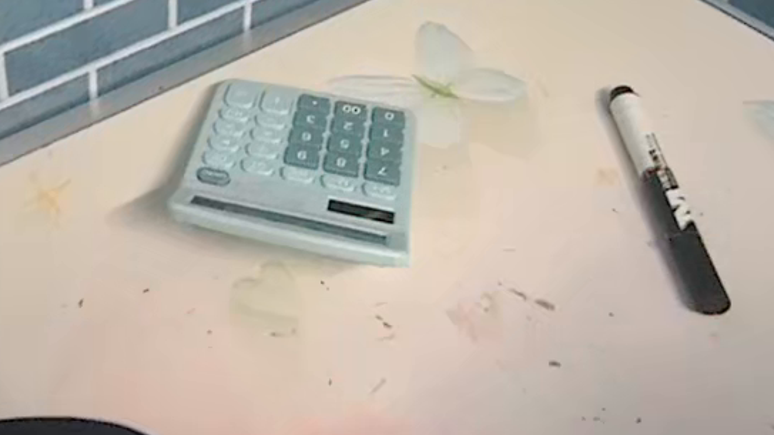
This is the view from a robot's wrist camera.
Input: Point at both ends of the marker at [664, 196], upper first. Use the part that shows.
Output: [617, 86] and [714, 315]
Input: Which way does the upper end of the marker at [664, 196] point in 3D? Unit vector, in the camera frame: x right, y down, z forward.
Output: x=-0.12, y=-0.79, z=0.61
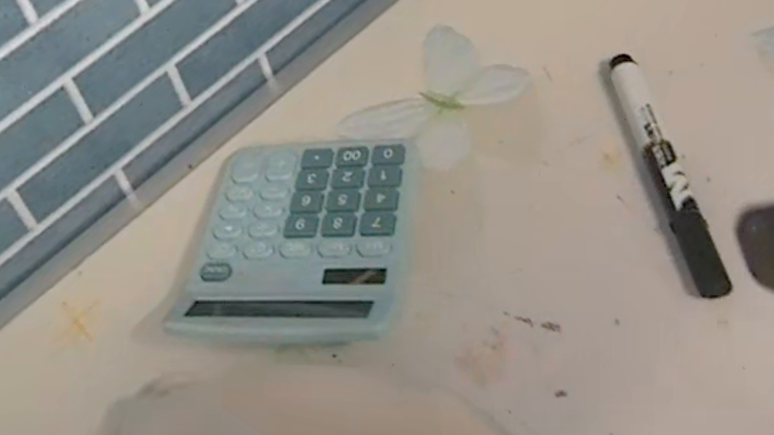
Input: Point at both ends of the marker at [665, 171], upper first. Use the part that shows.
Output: [615, 55] and [720, 296]
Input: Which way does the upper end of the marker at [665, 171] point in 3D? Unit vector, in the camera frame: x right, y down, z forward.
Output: x=-0.13, y=-0.80, z=0.58
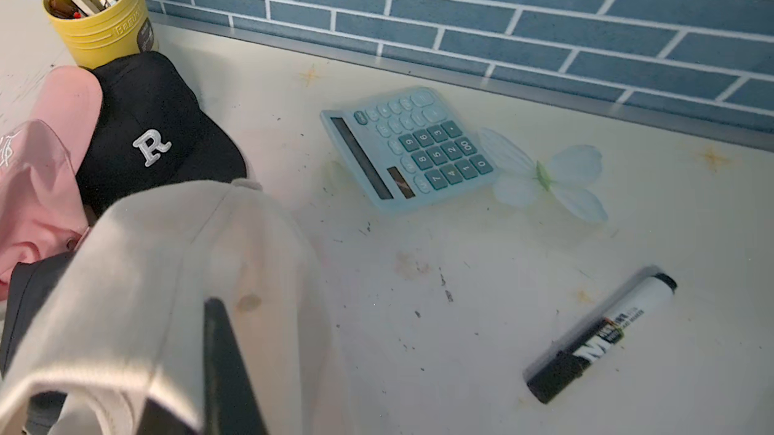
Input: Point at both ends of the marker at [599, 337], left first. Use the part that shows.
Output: [534, 395] and [668, 275]
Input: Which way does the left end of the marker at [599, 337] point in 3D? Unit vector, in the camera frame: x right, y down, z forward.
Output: x=-0.74, y=0.54, z=-0.41
